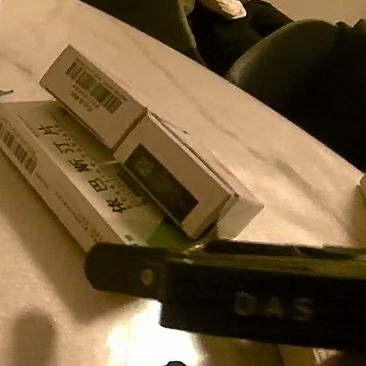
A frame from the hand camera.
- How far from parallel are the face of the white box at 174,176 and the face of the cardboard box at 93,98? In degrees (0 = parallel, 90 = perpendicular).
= 6 deg
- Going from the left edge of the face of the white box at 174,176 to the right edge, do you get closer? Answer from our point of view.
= Yes
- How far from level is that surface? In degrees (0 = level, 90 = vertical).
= 73 deg
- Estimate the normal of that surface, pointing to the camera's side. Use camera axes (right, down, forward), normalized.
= (-0.33, -0.04, -0.94)
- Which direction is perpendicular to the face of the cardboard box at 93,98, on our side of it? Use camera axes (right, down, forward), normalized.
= (-0.23, -0.04, -0.97)
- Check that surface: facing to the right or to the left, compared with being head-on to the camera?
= Left
